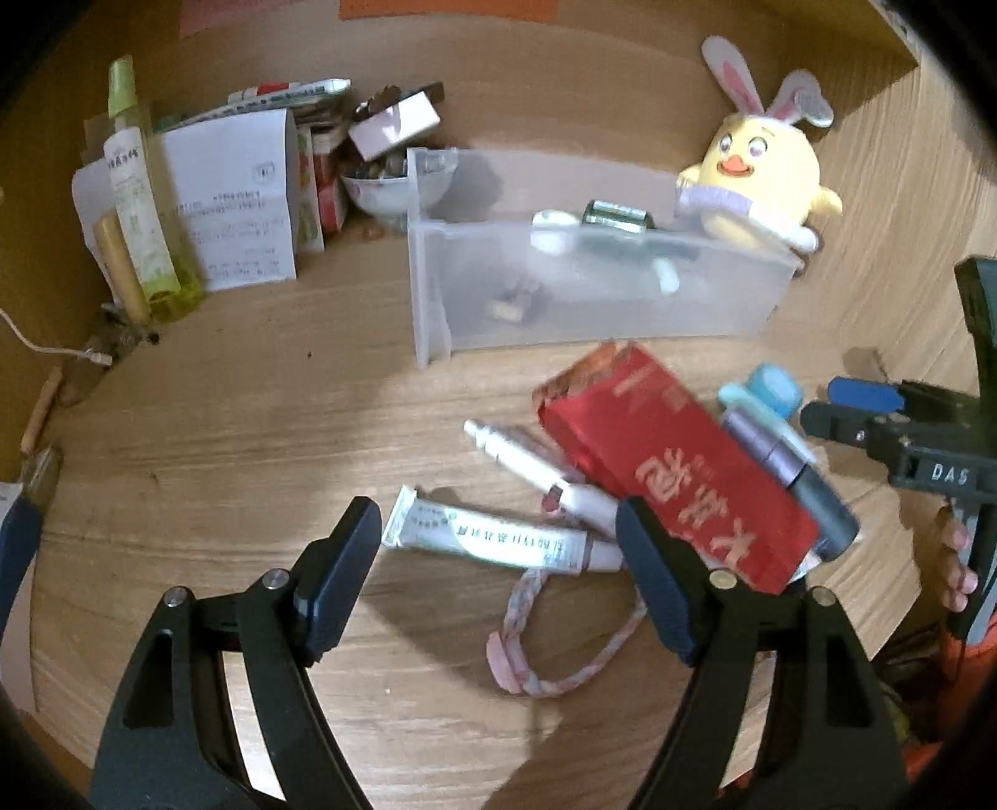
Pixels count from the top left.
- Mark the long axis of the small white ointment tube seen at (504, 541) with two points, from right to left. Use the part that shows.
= (622, 560) and (387, 514)
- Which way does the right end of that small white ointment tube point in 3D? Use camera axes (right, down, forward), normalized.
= x=0.96, y=0.13, z=-0.24
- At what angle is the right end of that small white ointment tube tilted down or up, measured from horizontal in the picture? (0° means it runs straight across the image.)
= 11° down.
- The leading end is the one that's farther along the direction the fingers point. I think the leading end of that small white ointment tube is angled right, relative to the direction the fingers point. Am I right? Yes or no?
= No.
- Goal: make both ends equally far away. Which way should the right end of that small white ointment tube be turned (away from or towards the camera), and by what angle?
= Turn it 10° away from the camera.
